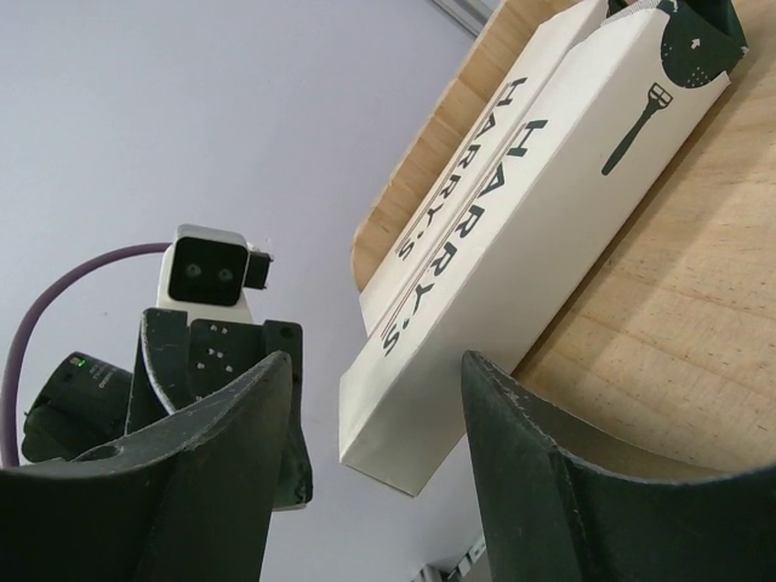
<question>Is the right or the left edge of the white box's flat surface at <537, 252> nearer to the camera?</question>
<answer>The left edge.</answer>
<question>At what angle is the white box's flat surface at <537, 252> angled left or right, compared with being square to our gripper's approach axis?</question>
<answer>7° right.</answer>
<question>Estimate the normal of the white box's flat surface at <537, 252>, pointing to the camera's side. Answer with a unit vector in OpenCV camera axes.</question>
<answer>x=0.11, y=0.26, z=-0.96</answer>
